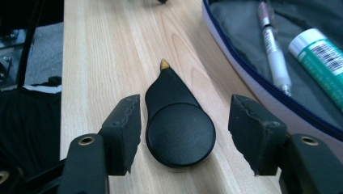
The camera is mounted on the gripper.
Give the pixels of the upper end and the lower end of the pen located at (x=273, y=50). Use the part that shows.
(x=261, y=2) and (x=284, y=96)
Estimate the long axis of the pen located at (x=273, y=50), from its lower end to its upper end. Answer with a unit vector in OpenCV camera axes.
[0.19, -0.79, 0.59]
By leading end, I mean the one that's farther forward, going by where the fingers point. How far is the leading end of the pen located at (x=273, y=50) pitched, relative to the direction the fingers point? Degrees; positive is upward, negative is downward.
35
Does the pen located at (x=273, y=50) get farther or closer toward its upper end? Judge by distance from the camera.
Farther
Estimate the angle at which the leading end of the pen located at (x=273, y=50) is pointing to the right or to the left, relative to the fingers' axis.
13° to the right
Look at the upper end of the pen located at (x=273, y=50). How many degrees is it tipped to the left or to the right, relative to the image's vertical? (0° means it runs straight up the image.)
14° to the left
